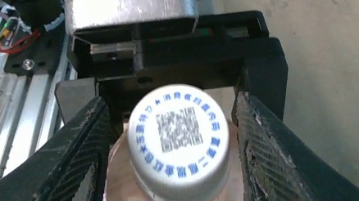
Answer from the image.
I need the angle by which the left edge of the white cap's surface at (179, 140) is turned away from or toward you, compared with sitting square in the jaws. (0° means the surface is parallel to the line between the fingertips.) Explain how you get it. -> Normal (right, down, forward): (-0.04, -0.31, -0.95)
Line between the fingertips: (1.00, -0.01, 0.01)
Result: 3 degrees away from me
